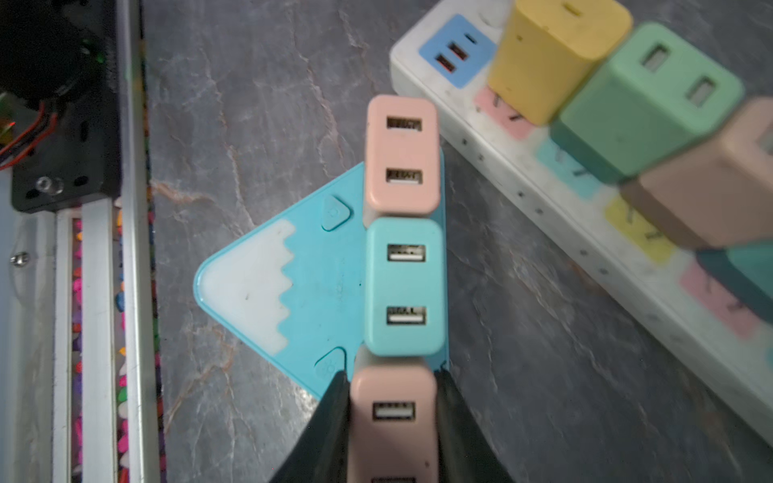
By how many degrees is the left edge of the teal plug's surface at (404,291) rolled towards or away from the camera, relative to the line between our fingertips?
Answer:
towards the camera by 5°
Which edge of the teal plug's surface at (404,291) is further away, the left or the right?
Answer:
the right edge
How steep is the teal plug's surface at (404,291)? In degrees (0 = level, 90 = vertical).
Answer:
10°
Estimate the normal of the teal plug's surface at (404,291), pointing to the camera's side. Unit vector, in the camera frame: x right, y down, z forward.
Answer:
x=0.08, y=-0.19, z=-0.98
